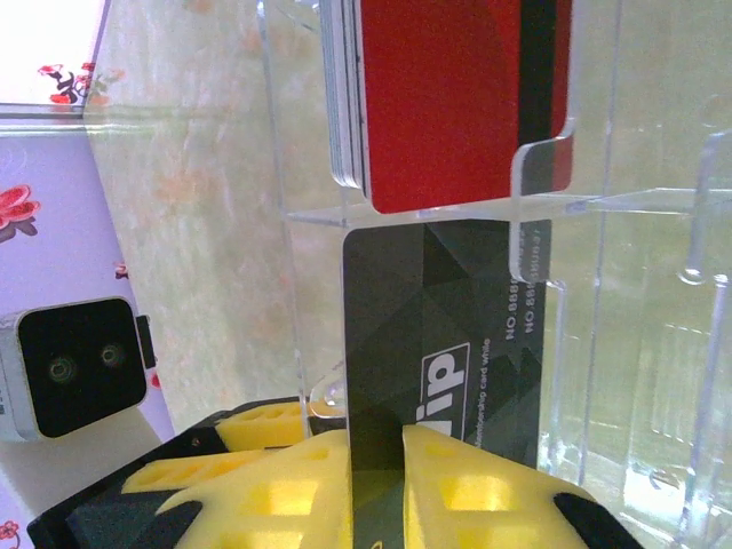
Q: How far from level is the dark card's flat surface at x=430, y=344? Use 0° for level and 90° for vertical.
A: 79 deg
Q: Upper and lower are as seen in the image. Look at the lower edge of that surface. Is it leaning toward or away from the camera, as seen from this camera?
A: away
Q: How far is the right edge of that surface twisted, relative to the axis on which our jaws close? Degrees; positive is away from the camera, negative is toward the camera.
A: 31
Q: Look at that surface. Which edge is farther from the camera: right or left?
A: right
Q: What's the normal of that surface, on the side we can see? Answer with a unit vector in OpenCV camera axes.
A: (0.51, 0.15, -0.85)
